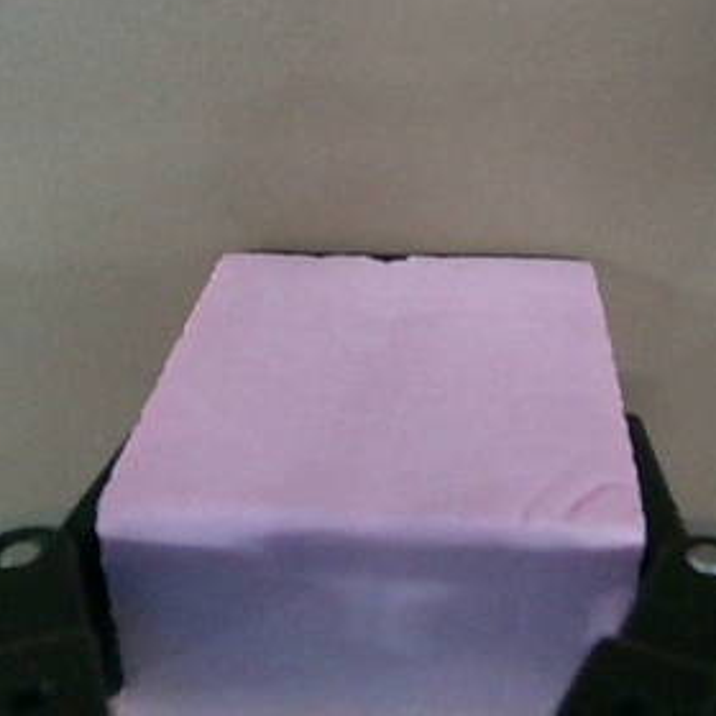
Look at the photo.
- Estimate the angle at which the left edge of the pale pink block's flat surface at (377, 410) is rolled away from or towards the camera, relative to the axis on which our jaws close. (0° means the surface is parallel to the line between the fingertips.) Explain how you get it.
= Normal (right, down, forward): (-0.03, -0.80, -0.60)
Line between the fingertips: (0.99, -0.01, -0.10)
Result: 2 degrees towards
